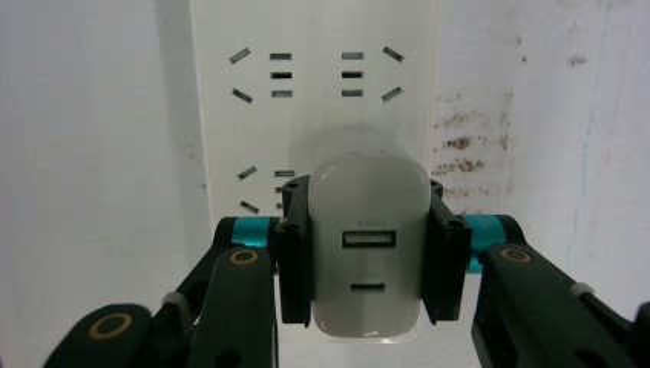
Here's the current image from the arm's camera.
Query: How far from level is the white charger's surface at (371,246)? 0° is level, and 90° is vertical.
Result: 1 deg
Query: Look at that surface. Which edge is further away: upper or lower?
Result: the lower edge
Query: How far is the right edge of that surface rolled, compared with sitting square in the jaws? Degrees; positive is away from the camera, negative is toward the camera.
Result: 0
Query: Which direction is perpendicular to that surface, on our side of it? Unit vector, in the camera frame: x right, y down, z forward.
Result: x=0.01, y=0.25, z=-0.97
